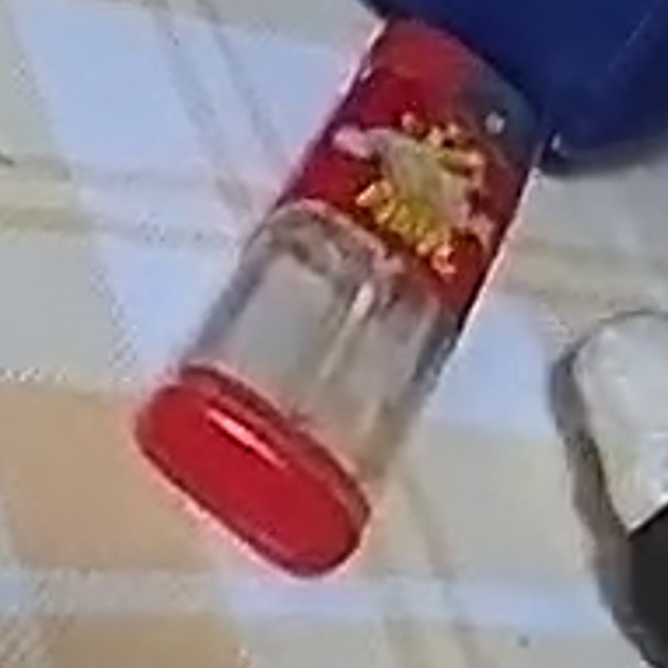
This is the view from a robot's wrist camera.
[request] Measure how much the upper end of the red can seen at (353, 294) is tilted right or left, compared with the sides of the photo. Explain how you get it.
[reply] Ends: upper (481, 55); lower (219, 530)
Result: Right by 29 deg.
